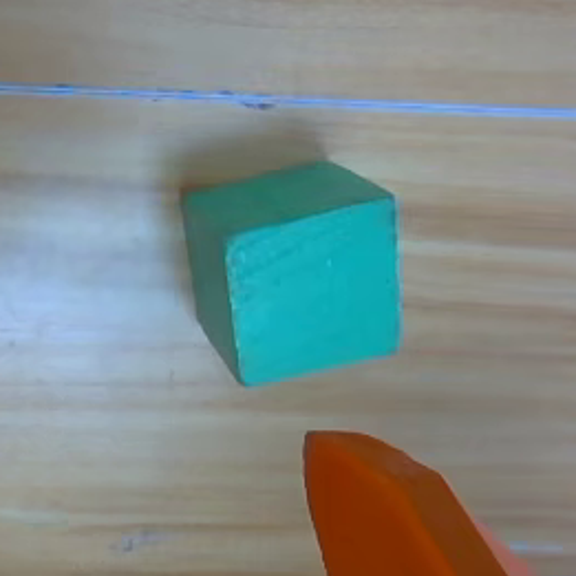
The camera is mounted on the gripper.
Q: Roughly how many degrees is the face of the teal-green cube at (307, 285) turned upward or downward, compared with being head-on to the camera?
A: down by 20 degrees
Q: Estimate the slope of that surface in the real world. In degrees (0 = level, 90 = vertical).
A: 1 degree
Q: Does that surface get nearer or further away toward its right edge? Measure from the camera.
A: further away
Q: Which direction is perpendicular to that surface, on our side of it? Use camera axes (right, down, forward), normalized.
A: x=0.33, y=0.31, z=-0.89
